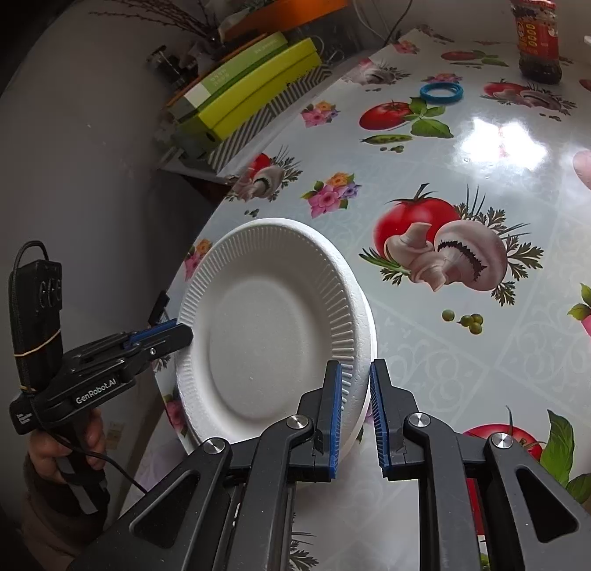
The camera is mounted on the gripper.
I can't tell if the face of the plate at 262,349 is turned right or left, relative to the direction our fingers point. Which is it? left
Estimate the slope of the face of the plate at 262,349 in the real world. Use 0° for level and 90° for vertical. 11 degrees
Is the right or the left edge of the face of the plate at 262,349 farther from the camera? left
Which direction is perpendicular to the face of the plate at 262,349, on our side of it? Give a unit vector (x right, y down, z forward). x=-0.58, y=-0.25, z=-0.77
